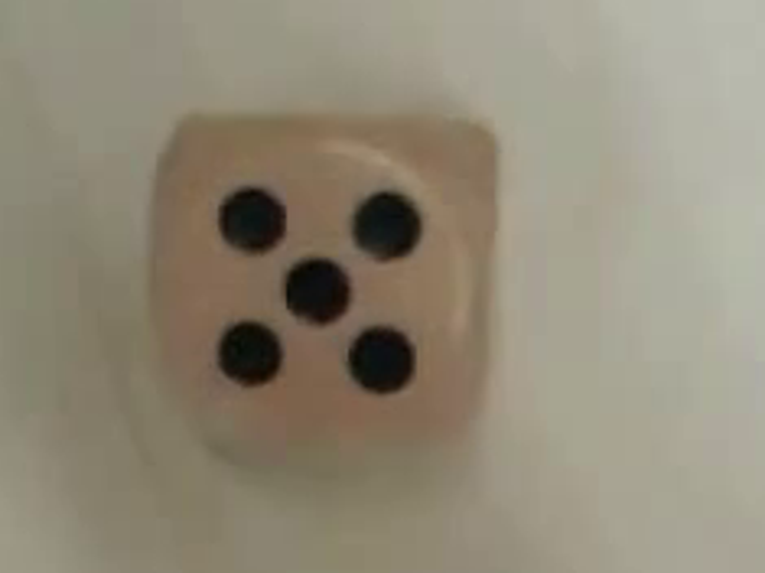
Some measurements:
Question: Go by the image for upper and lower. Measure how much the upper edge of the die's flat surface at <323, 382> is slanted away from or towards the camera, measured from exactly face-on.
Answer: Towards by 7 deg.

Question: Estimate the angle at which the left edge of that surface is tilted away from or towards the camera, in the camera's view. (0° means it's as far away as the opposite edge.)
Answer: Away by 6 deg.

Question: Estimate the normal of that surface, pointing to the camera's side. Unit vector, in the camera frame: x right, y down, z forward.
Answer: x=-0.06, y=0.05, z=-1.00

